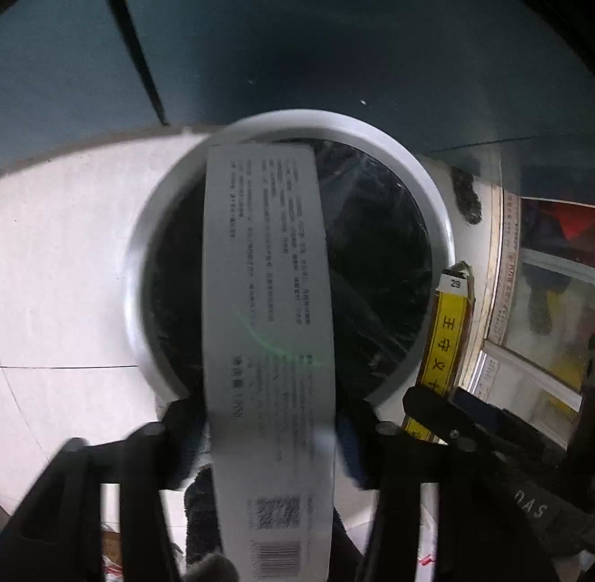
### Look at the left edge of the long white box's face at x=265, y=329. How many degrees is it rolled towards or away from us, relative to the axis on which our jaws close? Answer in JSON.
{"direction": "towards", "degrees": 3}

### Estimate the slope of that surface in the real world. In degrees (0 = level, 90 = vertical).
24 degrees

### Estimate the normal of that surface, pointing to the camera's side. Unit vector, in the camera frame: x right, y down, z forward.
[0.16, -0.17, -0.97]

